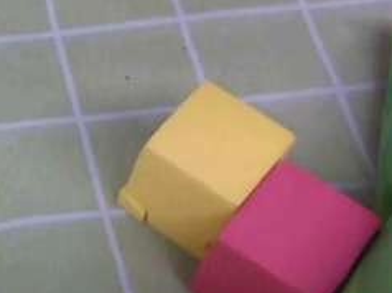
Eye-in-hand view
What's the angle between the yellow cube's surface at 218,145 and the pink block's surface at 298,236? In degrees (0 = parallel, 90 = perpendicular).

1°

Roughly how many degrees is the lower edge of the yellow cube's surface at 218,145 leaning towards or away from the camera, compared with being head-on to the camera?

Towards the camera by 35°

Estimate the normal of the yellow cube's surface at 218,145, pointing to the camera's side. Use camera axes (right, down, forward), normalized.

x=0.24, y=-0.56, z=-0.79

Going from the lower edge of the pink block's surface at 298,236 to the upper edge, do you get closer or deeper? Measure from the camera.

Deeper

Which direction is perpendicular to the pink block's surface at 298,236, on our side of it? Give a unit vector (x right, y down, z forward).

x=0.23, y=-0.54, z=-0.81

